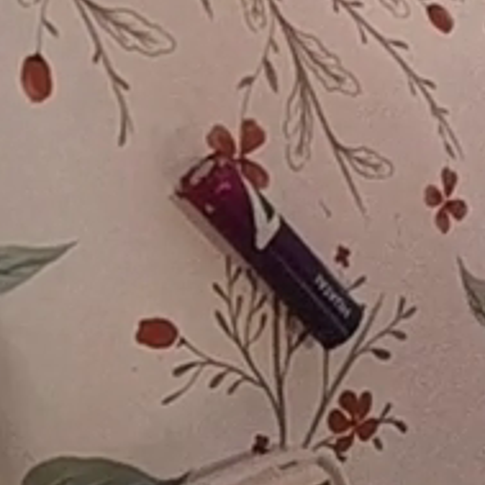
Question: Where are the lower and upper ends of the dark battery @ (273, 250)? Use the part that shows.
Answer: (351, 336) and (191, 168)

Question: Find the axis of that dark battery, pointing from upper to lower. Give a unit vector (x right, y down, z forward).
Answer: x=0.67, y=0.64, z=0.38

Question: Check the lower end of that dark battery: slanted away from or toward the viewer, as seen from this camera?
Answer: away

